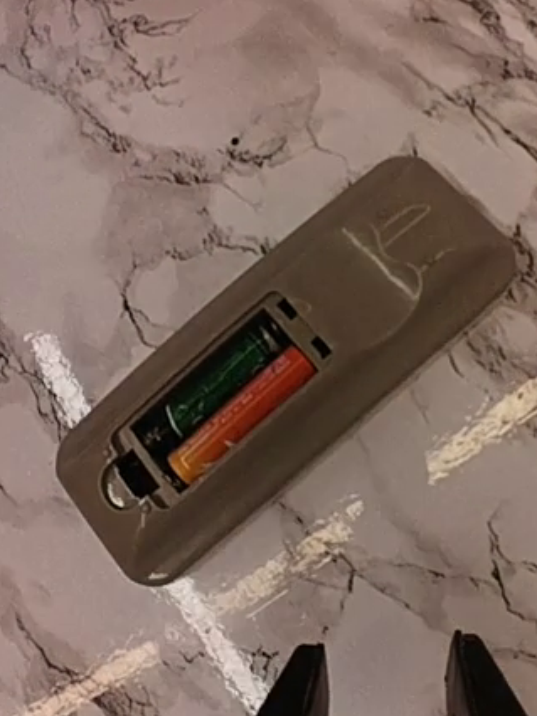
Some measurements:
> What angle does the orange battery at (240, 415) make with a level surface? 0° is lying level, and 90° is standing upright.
1 deg
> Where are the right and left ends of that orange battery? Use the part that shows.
(305, 357) and (176, 473)
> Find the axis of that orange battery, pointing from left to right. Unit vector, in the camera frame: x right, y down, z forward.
[0.75, -0.66, -0.04]
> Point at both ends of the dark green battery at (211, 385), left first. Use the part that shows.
(145, 445) and (277, 326)
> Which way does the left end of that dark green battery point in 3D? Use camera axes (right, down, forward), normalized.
[-0.75, 0.66, 0.03]
